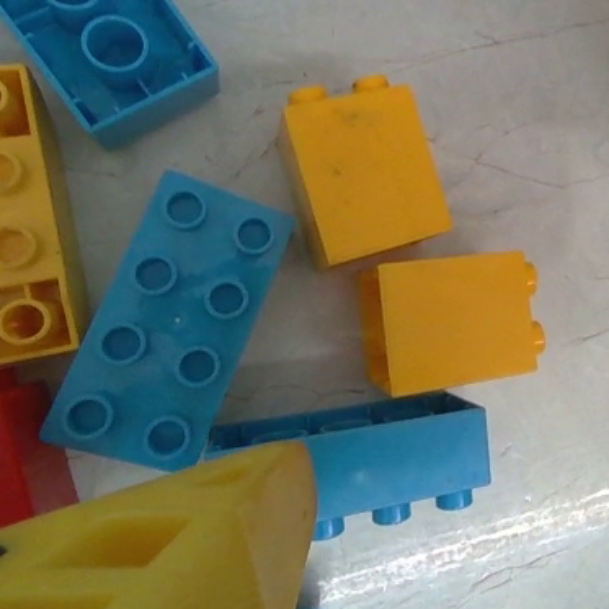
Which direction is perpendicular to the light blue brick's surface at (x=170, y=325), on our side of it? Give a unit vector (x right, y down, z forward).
x=0.10, y=-0.03, z=-0.99
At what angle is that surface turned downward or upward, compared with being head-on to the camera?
0°
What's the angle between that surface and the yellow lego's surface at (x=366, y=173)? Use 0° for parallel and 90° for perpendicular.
2°
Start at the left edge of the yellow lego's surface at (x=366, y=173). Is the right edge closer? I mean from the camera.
nope
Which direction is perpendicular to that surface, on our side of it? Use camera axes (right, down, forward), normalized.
x=0.08, y=0.00, z=-1.00
